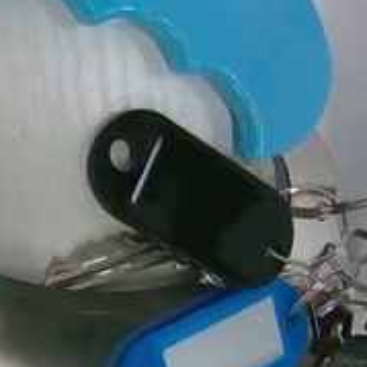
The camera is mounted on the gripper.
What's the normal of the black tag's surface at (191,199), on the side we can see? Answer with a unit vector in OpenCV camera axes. (0.50, -0.07, -0.86)
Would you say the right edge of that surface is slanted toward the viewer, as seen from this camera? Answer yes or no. No
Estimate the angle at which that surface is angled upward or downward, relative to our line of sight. 4 degrees up
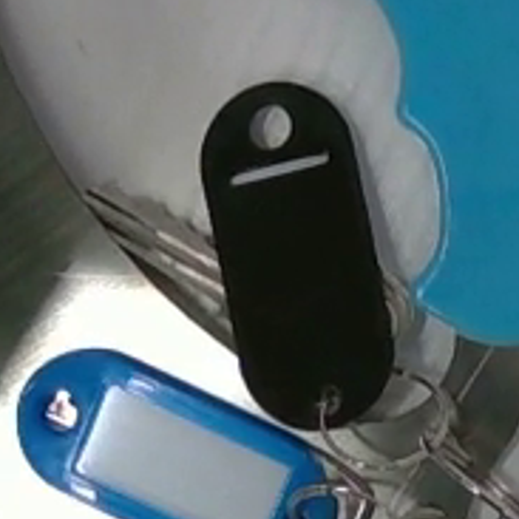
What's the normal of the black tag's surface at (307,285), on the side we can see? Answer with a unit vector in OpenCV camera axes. (-0.31, -0.05, -0.95)
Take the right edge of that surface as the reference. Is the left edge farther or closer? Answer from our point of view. Farther
